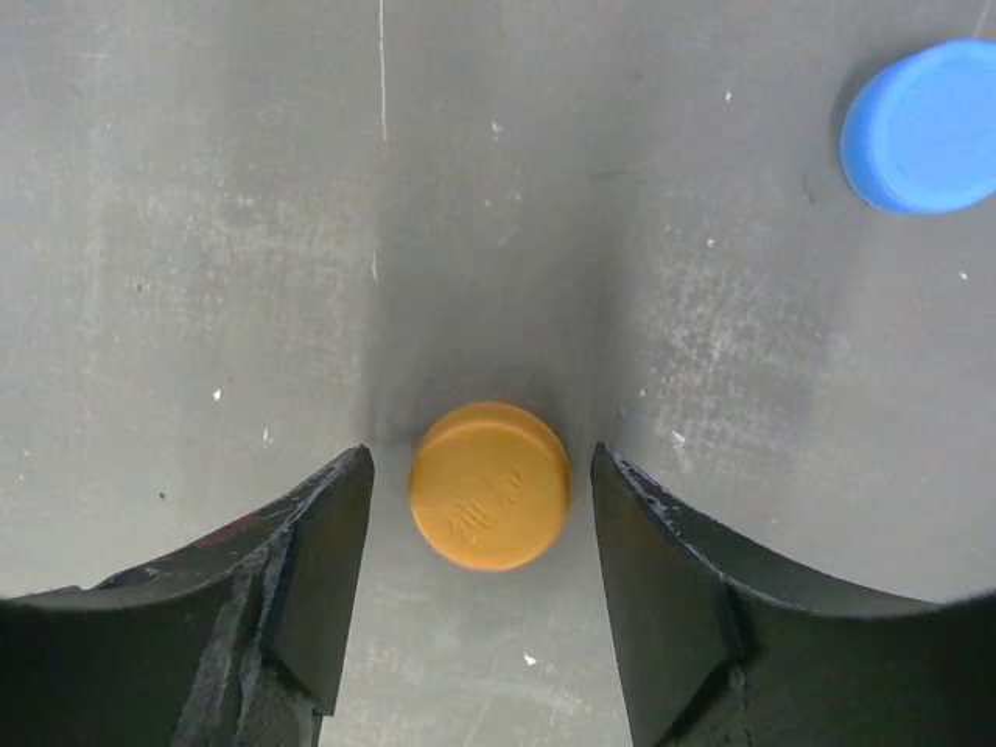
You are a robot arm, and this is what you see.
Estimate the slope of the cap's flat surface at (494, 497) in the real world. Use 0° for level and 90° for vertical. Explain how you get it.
Normal (right, down, forward): (-0.03, 0.21, -0.98)
Up: (-0.07, 0.25, -0.97)
Result: 3°
